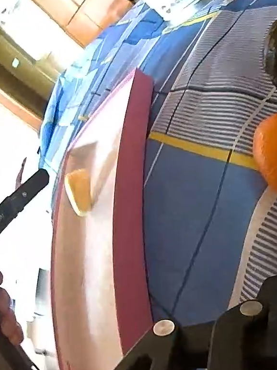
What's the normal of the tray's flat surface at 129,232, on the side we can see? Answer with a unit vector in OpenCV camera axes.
x=0.62, y=-0.42, z=-0.66
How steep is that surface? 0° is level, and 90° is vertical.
89 deg
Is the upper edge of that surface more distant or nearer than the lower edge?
more distant
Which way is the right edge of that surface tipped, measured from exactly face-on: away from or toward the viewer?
away
